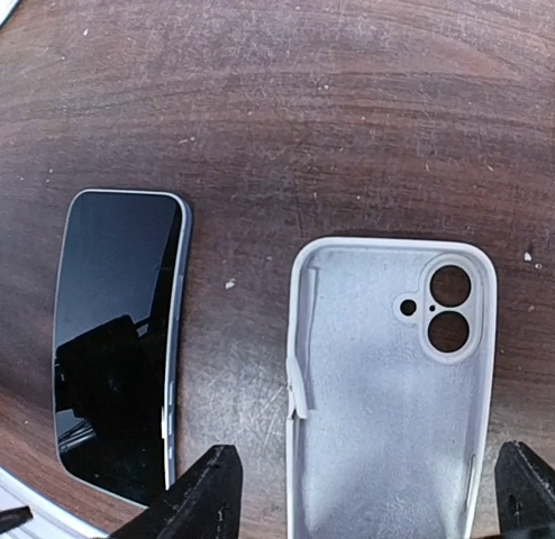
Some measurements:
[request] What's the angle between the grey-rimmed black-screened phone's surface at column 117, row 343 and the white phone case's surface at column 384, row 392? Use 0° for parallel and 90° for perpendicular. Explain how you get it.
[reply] Normal (right, down, forward): x=-0.24, y=-0.07, z=-0.97
Other normal: x=-0.24, y=-0.05, z=-0.97
Result: 1 degree
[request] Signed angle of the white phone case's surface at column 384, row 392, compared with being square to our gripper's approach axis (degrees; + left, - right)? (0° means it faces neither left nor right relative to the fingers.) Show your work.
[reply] Normal (right, down, forward): x=-0.24, y=-0.05, z=-0.97
Fingers: x=0.21, y=-0.41, z=0.89
Result: 0
